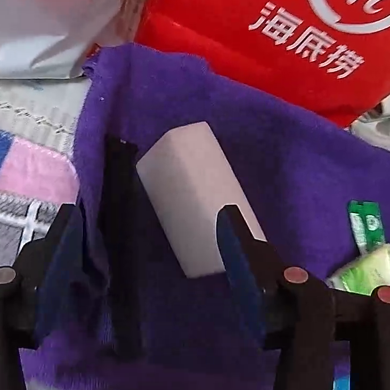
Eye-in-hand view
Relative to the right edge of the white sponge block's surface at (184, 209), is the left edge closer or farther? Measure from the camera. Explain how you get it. Normal (right, down, forward): [-0.76, 0.30, -0.58]
Result: Farther
